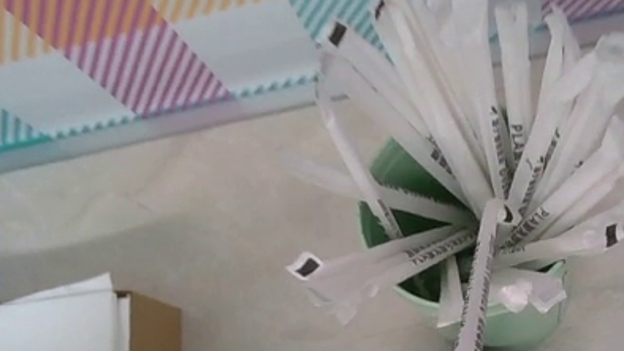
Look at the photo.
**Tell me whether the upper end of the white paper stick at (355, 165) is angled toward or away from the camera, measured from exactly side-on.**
toward the camera

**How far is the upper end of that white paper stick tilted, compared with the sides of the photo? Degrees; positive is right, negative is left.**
-29

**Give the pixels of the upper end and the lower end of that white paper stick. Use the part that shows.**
(311, 85) and (396, 239)

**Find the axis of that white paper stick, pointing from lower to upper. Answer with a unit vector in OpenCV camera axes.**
[-0.41, -0.65, -0.64]

